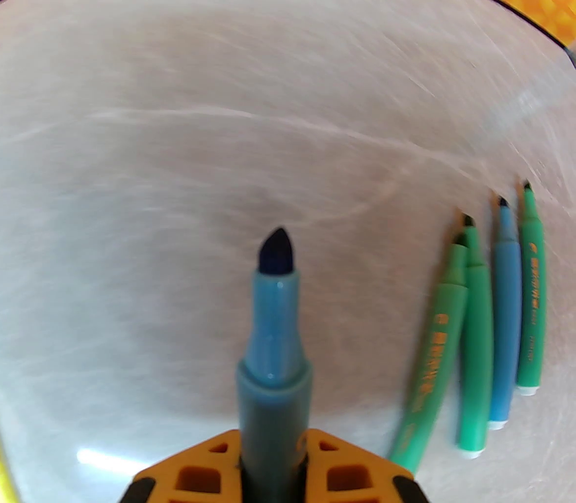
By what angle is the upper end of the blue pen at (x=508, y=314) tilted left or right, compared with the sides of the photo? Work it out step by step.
Ends: upper (x=501, y=197); lower (x=494, y=429)
Result: 2° right
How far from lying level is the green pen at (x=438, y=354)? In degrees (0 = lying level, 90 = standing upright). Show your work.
Ends: upper (x=460, y=234); lower (x=398, y=468)
Axis, lower to upper (right, down, forward): x=0.25, y=-0.95, z=0.18
Up: x=0.11, y=-0.16, z=-0.98
Result: 0°
